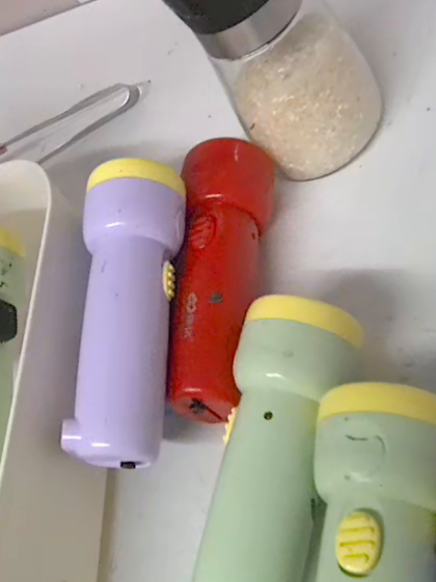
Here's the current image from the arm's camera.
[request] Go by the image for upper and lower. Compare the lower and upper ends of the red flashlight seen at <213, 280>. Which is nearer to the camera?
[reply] lower
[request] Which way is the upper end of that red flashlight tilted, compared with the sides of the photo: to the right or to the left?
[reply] right
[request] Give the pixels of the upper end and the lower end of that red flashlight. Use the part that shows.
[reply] <234, 138> and <193, 419>
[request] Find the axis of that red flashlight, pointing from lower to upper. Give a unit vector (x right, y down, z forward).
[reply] [0.13, -0.87, 0.48]
